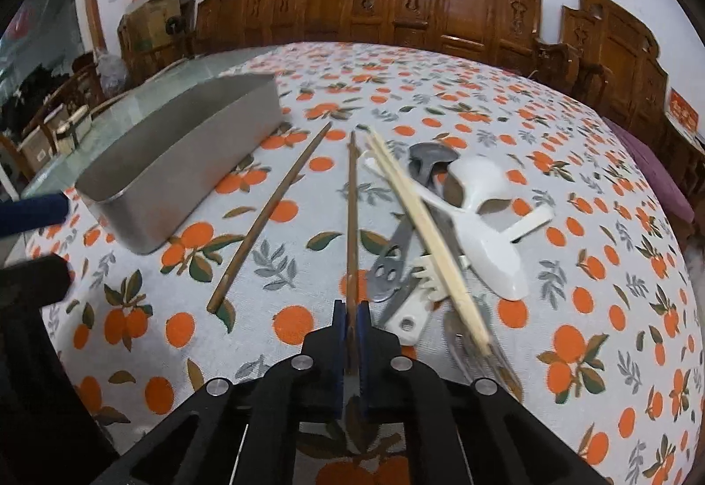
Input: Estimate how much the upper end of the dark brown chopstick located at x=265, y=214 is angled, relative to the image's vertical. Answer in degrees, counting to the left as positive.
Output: -32
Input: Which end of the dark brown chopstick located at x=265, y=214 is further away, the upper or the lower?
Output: upper
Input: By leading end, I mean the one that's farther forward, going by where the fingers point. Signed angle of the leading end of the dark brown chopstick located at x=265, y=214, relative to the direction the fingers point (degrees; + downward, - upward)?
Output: -37
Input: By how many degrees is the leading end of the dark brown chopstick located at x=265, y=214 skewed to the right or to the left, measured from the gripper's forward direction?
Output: 19 degrees right
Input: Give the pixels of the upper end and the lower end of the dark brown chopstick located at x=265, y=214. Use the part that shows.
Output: x=330, y=121 and x=209, y=312
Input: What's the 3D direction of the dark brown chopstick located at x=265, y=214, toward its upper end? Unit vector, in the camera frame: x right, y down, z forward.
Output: [0.26, -0.76, 0.60]
